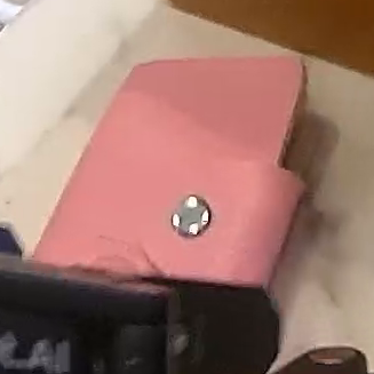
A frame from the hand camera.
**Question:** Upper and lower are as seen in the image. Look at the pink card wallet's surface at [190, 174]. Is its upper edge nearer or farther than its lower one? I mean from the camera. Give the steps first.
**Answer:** Normal (right, down, forward): (-0.44, -0.61, -0.65)
Result: farther

